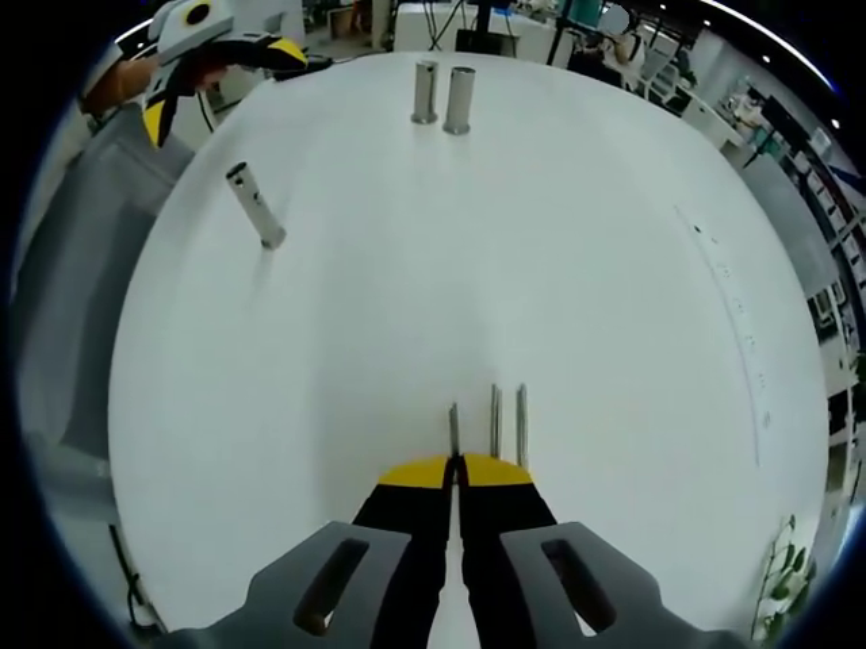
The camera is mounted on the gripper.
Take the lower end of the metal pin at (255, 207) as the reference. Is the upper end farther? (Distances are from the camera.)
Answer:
No
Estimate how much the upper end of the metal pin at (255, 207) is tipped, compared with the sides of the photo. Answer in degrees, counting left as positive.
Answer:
30
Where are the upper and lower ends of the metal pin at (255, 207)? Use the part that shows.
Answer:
(234, 167) and (279, 246)
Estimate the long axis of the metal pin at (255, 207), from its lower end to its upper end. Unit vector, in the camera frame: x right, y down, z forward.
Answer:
x=0.03, y=-0.38, z=-0.92
